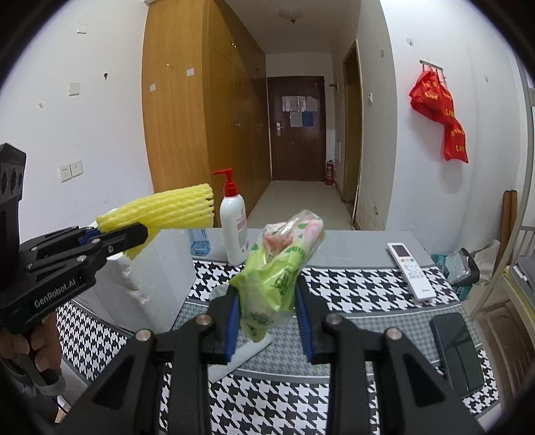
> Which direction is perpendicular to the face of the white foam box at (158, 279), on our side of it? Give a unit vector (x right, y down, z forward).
(1.00, -0.01, -0.09)
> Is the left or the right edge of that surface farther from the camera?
right
